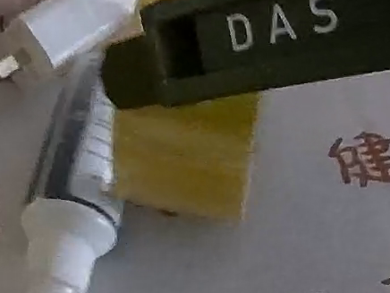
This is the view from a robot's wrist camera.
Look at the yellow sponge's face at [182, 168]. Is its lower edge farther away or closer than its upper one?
Farther away.
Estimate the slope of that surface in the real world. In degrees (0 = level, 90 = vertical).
86 deg.
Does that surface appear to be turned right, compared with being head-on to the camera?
No.
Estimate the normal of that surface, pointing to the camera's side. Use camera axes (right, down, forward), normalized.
[-0.16, 0.72, -0.68]
